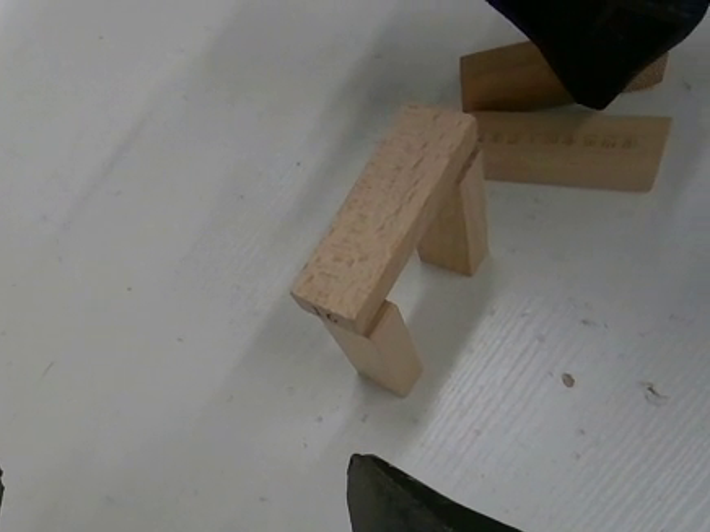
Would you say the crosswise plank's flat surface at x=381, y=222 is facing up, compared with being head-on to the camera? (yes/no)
Yes
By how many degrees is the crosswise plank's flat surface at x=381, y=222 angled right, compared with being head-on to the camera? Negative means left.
-12
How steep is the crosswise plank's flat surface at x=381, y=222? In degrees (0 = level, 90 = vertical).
0 degrees
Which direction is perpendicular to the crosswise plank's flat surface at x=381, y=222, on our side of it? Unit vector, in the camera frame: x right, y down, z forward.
[-0.21, -0.43, -0.88]
